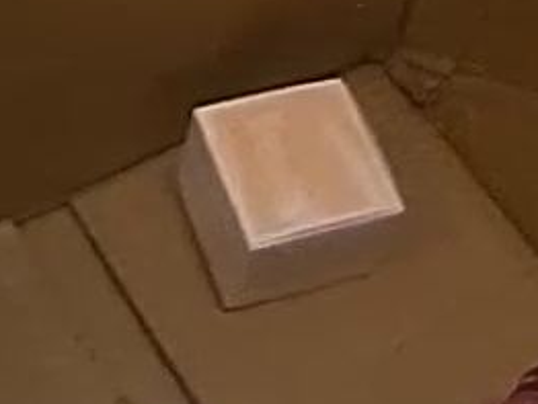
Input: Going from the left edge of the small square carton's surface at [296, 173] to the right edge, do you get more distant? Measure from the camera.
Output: Yes.
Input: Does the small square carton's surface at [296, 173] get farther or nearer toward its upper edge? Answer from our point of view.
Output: Farther.
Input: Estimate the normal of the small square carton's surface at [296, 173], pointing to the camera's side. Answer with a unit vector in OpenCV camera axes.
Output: x=0.19, y=-0.46, z=-0.87
